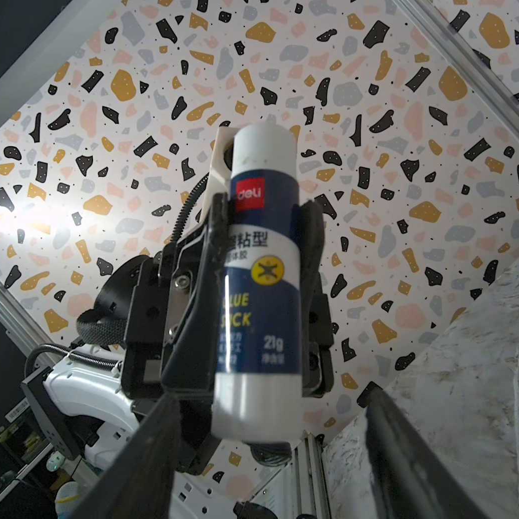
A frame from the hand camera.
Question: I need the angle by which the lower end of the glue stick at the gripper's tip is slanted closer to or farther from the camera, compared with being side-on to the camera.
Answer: 12 degrees closer to the camera

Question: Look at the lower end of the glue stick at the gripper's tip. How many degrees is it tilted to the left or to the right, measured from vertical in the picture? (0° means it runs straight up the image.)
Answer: 1 degree to the left

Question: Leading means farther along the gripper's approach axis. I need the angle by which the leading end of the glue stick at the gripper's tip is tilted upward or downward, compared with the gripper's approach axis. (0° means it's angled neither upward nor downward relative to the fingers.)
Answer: 44 degrees upward

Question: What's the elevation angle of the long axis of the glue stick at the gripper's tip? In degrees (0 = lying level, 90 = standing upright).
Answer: 44 degrees

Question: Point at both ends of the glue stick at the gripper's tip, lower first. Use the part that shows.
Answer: <257, 442> and <263, 124>

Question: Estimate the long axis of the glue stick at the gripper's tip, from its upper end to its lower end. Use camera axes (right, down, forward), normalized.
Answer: (-0.02, 0.98, -0.21)

